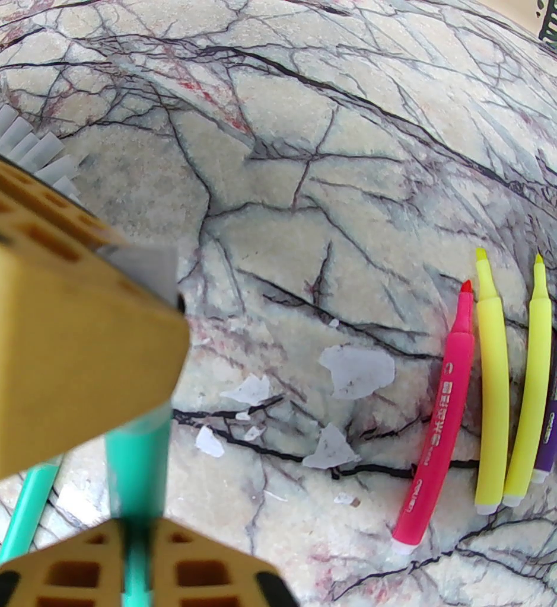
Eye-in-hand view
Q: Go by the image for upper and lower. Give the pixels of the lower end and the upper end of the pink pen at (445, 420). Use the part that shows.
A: (398, 552) and (466, 280)
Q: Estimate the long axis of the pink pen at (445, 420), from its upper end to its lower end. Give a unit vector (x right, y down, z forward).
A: x=-0.23, y=0.94, z=-0.24
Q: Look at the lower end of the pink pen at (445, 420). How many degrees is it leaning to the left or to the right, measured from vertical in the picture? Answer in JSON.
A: {"direction": "left", "degrees": 14}
